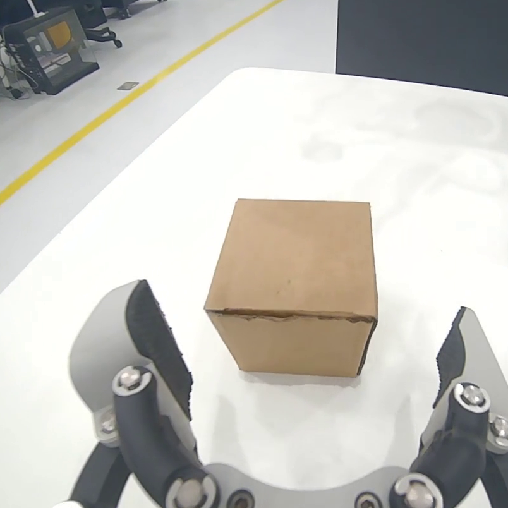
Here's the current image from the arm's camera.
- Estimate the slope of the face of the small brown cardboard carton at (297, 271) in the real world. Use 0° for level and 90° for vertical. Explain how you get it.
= Normal (right, down, forward): [-0.19, -0.65, -0.74]
Up: [-0.18, -0.64, -0.74]
Result: 1°
